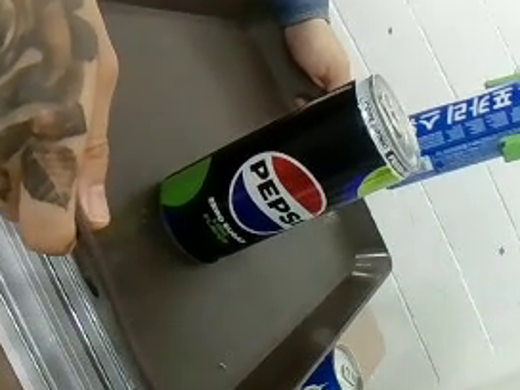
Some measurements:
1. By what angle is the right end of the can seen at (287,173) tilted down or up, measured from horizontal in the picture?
27 degrees up.
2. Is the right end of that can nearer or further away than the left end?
Nearer.
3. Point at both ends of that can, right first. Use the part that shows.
(405,113) and (170,235)
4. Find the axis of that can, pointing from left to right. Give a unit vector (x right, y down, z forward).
[0.80, -0.42, -0.42]
